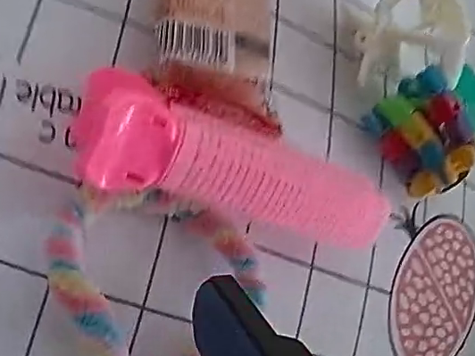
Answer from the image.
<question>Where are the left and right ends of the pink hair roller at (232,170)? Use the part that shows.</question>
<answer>(74,120) and (387,222)</answer>
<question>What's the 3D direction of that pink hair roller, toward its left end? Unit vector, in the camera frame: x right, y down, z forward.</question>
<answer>(-0.83, -0.26, -0.50)</answer>
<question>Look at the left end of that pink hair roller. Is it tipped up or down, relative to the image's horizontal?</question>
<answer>Up.</answer>
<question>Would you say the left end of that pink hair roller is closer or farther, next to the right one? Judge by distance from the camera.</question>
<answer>Closer.</answer>
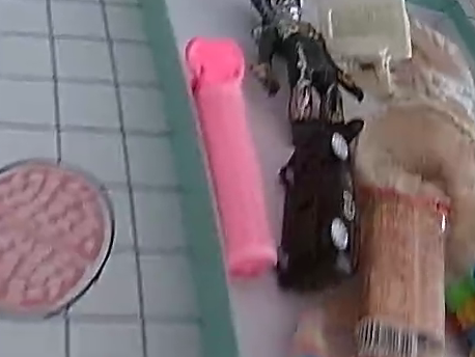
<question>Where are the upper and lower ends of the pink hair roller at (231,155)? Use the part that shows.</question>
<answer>(205,35) and (250,276)</answer>
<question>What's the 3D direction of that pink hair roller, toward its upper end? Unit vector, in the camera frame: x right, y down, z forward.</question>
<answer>(-0.15, -0.85, 0.50)</answer>
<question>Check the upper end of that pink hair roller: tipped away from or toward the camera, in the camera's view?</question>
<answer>Away.</answer>
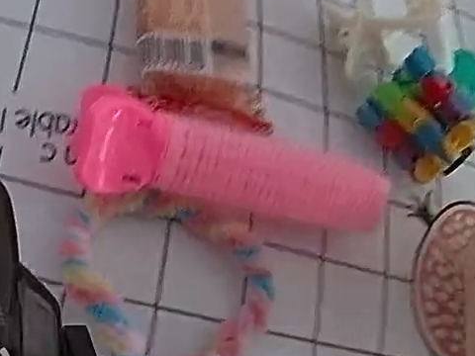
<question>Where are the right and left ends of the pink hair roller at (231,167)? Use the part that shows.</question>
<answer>(385,206) and (73,132)</answer>
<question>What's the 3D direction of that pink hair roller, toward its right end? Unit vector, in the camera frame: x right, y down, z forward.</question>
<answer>(0.88, 0.20, 0.42)</answer>
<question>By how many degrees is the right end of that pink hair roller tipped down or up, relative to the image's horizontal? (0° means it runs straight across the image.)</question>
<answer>Down by 13°.</answer>
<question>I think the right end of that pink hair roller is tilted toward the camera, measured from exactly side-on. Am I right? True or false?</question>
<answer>False.</answer>
